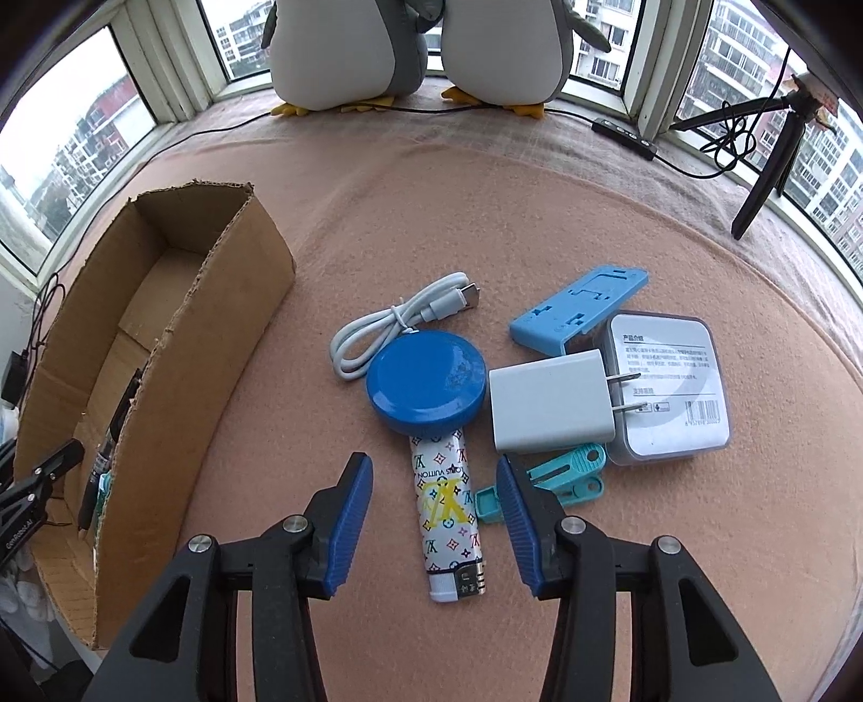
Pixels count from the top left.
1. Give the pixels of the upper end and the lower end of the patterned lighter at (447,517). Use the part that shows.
(436,432) and (459,601)
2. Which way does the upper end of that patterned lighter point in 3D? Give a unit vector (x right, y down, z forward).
(-0.13, -0.91, 0.39)
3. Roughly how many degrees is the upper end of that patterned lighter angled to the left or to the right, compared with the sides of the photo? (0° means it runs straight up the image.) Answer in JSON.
{"direction": "left", "degrees": 8}
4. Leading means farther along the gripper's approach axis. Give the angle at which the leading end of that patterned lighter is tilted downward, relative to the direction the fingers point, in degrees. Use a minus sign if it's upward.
-56
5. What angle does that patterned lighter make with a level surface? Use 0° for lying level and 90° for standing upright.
2 degrees
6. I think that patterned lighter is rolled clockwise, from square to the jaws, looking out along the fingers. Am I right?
No
